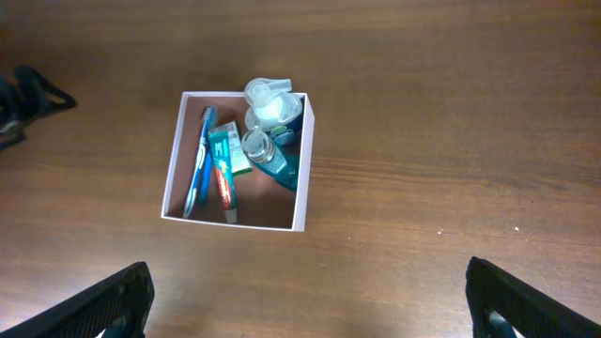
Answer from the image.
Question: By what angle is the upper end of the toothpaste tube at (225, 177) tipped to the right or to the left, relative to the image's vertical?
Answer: 10° to the left

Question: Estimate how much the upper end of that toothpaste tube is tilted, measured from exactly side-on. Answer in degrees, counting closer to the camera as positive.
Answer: 4

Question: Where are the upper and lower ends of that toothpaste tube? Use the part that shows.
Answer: (217, 132) and (232, 223)

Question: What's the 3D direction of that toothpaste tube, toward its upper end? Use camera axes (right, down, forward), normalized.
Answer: (-0.15, -0.99, -0.07)

